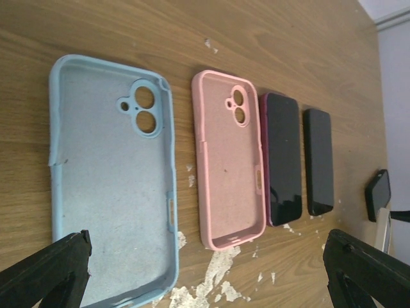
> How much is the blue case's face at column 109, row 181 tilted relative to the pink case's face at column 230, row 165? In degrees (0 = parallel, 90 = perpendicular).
1 degree
